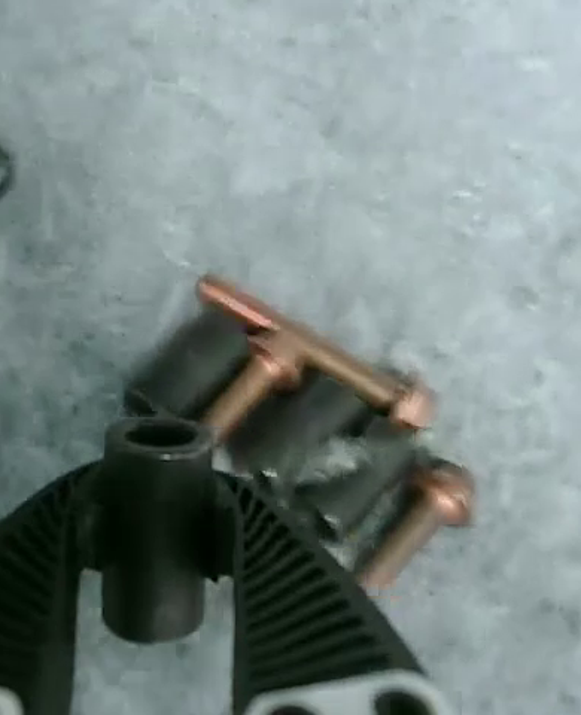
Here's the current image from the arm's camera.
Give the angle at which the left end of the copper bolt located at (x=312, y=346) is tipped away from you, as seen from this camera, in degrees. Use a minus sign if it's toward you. 2
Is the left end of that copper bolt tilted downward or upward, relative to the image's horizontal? Upward
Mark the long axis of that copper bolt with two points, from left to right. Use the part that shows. (x=200, y=279) and (x=431, y=418)
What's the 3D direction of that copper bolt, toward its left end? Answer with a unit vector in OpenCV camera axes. [-0.85, -0.52, 0.05]
